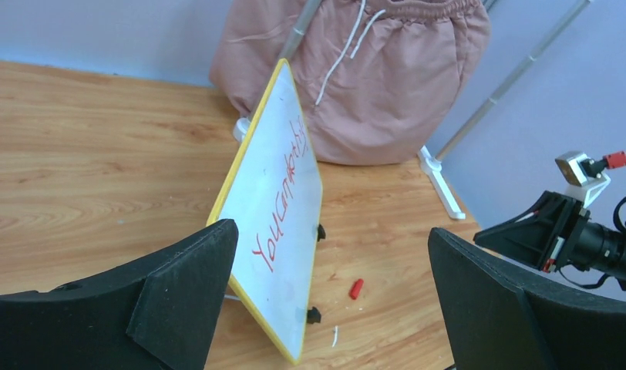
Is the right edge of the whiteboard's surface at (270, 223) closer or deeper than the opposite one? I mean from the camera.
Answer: Deeper.
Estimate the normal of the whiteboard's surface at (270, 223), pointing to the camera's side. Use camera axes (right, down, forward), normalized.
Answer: [0.97, -0.09, -0.24]
